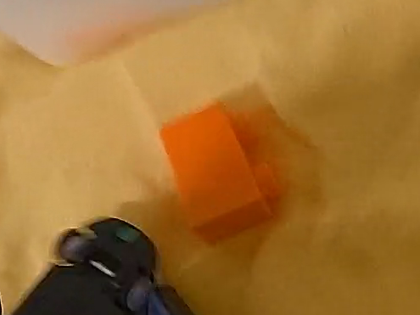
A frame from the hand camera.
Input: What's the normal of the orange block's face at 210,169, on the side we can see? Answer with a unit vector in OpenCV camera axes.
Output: x=-0.36, y=-0.31, z=-0.88
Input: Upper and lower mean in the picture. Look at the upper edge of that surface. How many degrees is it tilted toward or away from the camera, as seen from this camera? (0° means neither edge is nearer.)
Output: away from the camera by 18 degrees
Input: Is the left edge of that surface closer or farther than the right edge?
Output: farther
